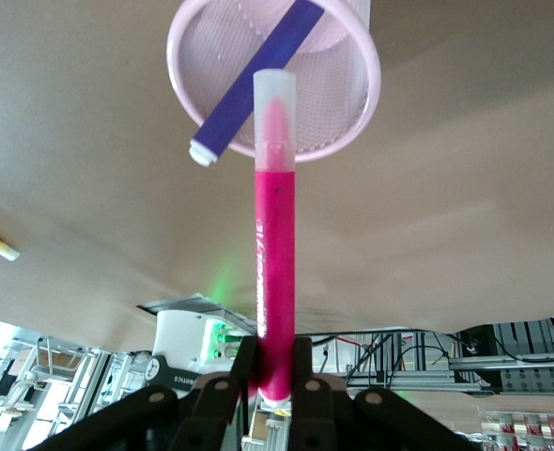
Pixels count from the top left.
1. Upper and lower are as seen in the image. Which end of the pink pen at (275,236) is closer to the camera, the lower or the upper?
Upper
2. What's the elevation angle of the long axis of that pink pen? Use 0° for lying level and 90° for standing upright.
48°
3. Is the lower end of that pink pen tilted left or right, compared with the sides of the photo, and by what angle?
Right by 1°
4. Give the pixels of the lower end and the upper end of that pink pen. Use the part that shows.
(277,407) and (273,69)
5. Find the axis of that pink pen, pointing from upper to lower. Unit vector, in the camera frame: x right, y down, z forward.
[0.01, 0.99, 0.14]
